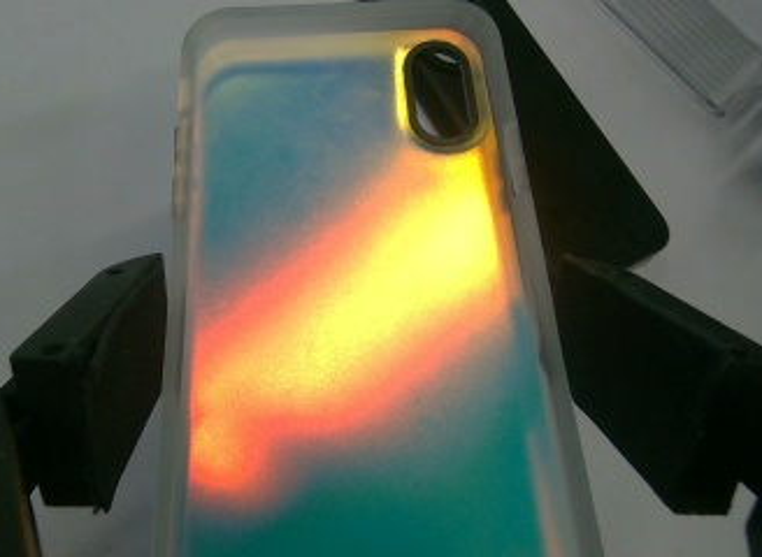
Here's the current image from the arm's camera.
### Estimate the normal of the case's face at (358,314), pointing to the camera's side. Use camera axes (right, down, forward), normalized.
(0.10, -0.32, -0.94)

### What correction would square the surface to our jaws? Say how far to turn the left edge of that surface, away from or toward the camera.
Turn it toward the camera by 2 deg.

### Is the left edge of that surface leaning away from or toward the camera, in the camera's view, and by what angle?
Toward by 4 deg.

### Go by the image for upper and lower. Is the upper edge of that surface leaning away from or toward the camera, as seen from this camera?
Away.

